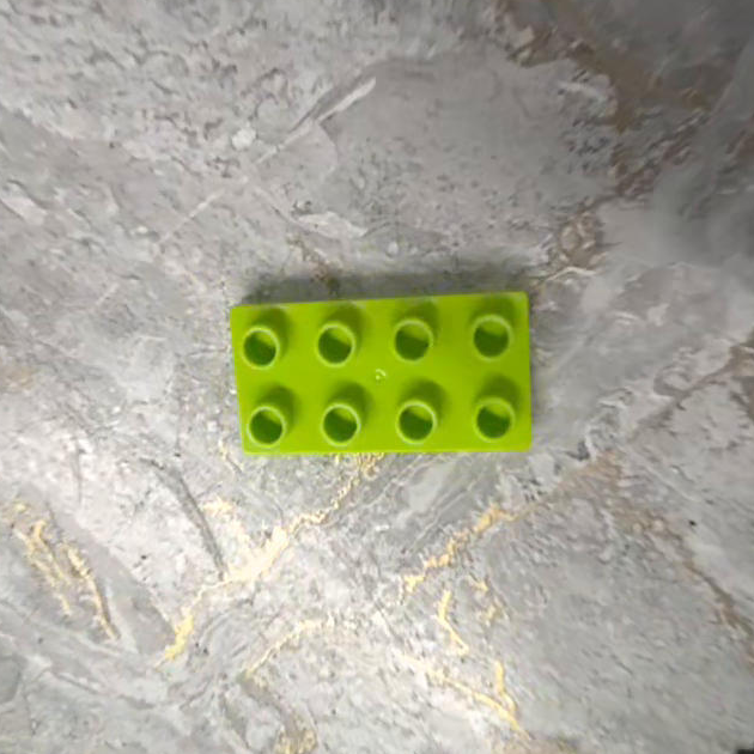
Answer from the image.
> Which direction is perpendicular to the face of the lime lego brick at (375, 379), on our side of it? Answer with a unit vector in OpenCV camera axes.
x=-0.09, y=0.21, z=-0.97
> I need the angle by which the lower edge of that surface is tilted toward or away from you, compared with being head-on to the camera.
12 deg away
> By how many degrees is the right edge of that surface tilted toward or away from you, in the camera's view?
5 deg toward
